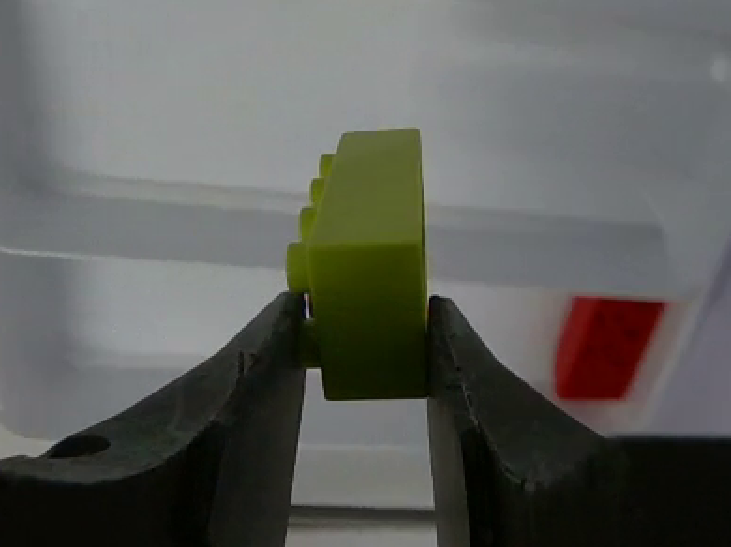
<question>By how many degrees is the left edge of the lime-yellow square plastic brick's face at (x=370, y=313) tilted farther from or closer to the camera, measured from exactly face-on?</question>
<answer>Farther from the camera by 3°.</answer>
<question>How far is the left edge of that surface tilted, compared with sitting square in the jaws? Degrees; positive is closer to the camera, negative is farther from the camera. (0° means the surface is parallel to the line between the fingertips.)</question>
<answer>-1</answer>
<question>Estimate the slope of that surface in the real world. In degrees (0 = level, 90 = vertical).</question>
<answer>11°.</answer>
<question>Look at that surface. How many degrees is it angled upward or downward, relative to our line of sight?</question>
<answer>Downward by 31°.</answer>
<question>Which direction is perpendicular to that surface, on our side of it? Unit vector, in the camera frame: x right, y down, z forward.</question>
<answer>x=-0.05, y=0.47, z=-0.88</answer>
